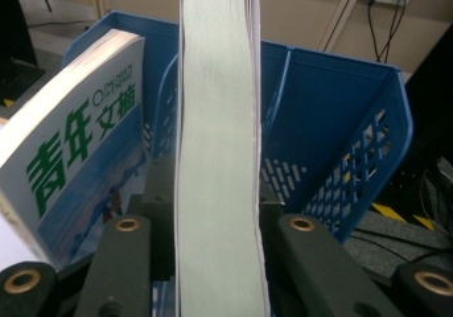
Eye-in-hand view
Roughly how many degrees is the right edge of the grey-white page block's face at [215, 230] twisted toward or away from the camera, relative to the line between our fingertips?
Toward the camera by 6°
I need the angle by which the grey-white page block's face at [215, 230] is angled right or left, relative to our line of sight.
Right by 3°
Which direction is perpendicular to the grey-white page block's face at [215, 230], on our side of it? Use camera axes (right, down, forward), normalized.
[0.08, -0.28, -0.96]
